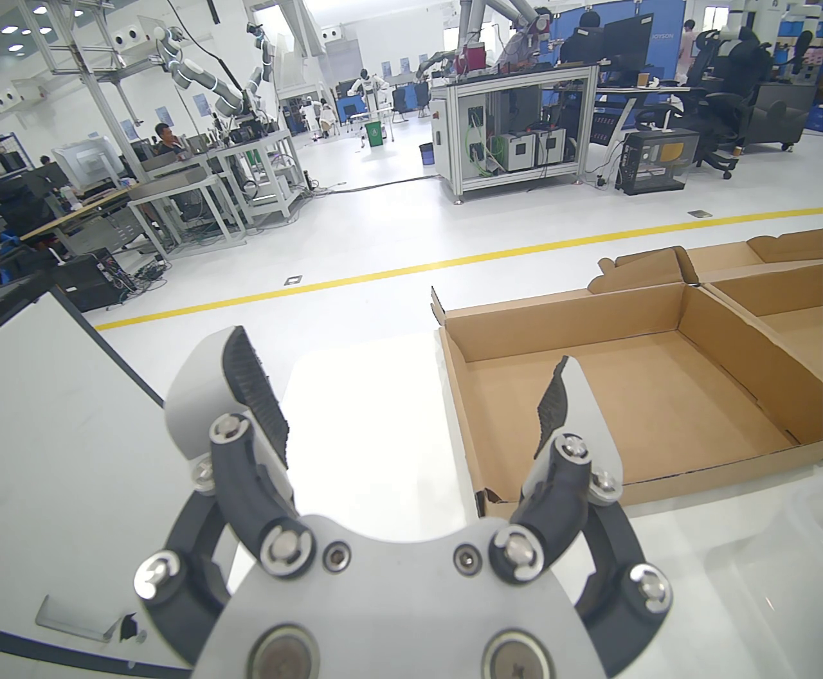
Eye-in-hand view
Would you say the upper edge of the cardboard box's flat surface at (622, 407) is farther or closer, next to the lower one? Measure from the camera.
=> Farther
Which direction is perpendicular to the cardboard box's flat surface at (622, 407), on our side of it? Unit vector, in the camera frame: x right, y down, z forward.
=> x=-0.16, y=-0.77, z=-0.62
